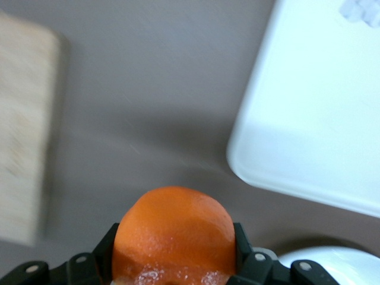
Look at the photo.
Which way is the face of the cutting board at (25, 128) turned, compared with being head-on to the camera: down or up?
Down
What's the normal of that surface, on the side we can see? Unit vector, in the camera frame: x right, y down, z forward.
[-0.01, 0.26, -0.96]
